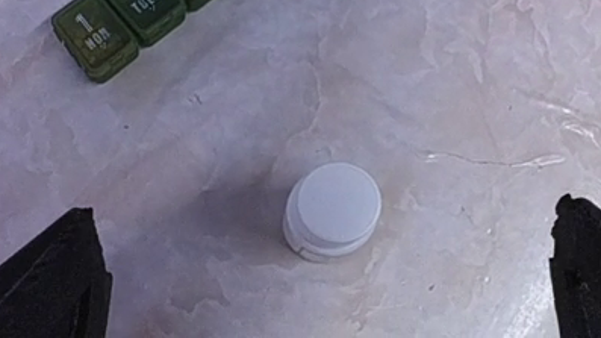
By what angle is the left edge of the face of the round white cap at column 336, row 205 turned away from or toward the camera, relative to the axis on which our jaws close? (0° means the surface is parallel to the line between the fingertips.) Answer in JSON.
{"direction": "toward", "degrees": 8}
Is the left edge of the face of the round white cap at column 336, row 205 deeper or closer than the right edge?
closer
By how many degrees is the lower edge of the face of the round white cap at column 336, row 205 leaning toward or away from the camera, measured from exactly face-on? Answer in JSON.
{"direction": "toward", "degrees": 10}
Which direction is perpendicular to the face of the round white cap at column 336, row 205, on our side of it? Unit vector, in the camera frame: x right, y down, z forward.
(0.08, -0.23, -0.97)
